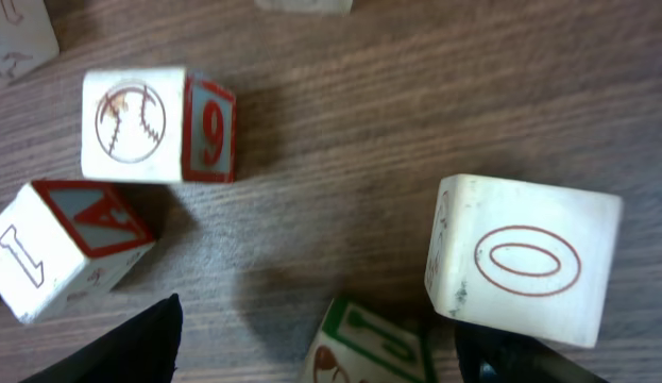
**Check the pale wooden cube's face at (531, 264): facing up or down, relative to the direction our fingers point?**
Up

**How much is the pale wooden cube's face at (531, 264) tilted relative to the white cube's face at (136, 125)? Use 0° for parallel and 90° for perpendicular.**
0°

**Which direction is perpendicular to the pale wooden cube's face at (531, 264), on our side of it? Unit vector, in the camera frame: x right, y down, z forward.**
x=-0.20, y=0.05, z=-0.98

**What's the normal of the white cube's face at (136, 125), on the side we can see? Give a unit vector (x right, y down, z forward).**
x=-0.19, y=0.05, z=-0.98

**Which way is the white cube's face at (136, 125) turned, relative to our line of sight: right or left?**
Left

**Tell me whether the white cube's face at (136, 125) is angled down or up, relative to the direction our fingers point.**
Up

